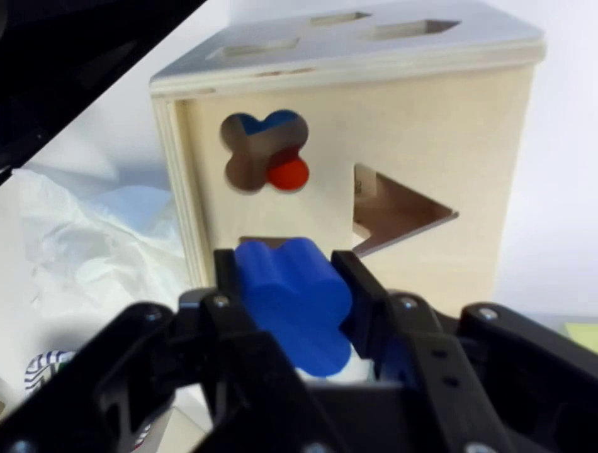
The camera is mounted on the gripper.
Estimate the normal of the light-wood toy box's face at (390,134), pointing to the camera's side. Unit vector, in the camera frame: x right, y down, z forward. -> x=-0.11, y=0.55, z=-0.83
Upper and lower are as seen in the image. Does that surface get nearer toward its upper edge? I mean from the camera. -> Yes
